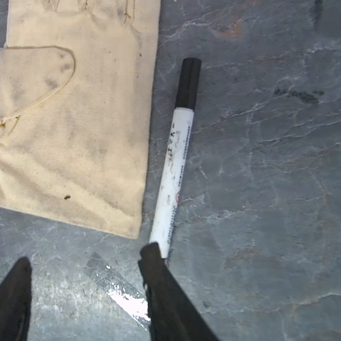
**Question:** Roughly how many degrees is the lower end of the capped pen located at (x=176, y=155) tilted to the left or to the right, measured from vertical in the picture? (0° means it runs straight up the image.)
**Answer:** 10° left

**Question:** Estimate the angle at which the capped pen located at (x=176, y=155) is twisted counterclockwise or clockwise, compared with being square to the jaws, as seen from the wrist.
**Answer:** 12° CW

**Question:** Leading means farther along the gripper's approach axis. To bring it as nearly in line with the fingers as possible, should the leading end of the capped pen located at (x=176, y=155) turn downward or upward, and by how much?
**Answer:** turn it 62° down

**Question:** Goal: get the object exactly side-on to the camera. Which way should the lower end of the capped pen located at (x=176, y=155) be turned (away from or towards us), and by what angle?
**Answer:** turn it 2° towards us

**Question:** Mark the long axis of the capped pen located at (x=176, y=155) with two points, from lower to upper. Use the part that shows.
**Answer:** (x=158, y=256) and (x=193, y=57)

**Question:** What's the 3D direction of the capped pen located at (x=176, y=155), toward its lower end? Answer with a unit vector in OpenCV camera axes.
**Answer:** (-0.20, 0.98, 0.08)

